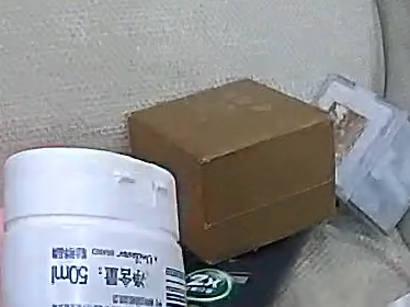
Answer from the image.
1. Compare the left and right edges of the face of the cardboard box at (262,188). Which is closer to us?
the left edge
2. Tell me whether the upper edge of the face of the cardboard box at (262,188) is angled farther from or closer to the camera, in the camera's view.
closer to the camera
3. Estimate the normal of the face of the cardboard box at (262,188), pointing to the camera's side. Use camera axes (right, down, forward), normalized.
x=0.43, y=0.30, z=-0.85
